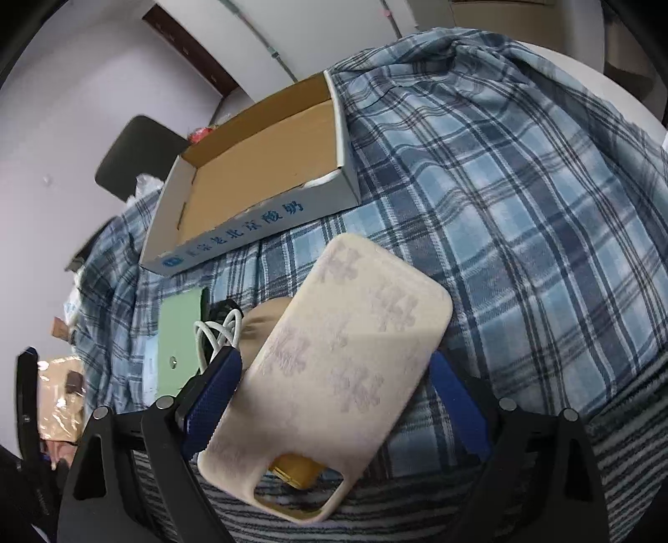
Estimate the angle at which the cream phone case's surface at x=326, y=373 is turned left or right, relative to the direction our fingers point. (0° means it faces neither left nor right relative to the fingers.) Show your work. Normal (right, down, forward): [0.08, -0.29, -0.95]
Fingers: [-0.01, -0.23, 0.97]
Result: 4° right.
